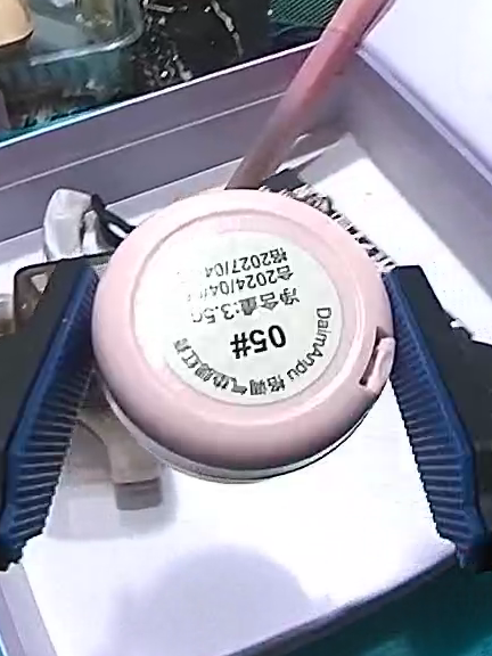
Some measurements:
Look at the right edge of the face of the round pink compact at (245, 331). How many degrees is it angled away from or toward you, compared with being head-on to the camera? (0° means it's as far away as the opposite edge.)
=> Away by 7 degrees
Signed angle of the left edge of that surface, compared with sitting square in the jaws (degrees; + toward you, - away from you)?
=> 5
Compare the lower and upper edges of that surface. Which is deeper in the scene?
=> Upper
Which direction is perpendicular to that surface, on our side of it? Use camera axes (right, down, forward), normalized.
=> [0.11, -0.34, -0.93]
